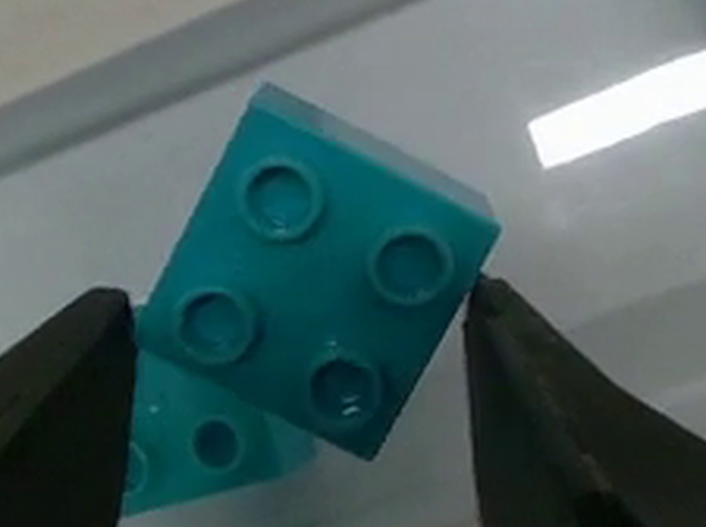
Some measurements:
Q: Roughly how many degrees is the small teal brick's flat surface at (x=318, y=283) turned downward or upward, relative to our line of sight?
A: Downward by 14 deg
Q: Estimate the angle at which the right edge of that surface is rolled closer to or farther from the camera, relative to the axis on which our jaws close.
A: Closer to the camera by 5 deg
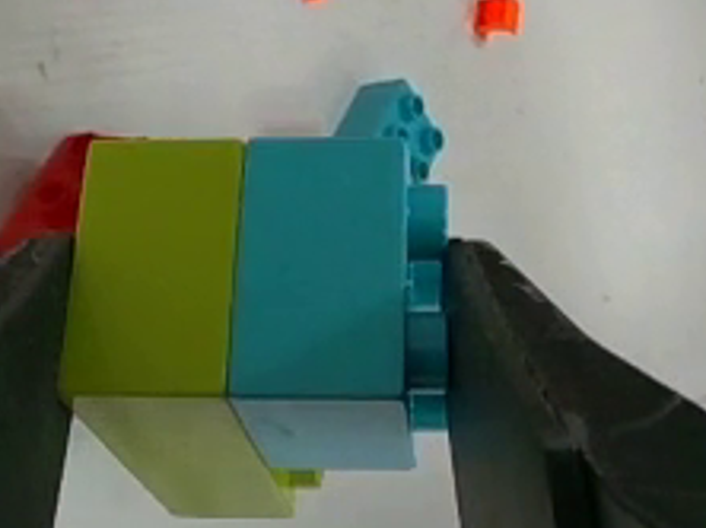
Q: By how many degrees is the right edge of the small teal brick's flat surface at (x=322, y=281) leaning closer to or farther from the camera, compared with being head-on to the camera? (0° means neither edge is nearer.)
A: Closer to the camera by 6 deg
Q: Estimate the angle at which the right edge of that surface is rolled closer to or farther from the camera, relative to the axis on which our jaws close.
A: Closer to the camera by 4 deg
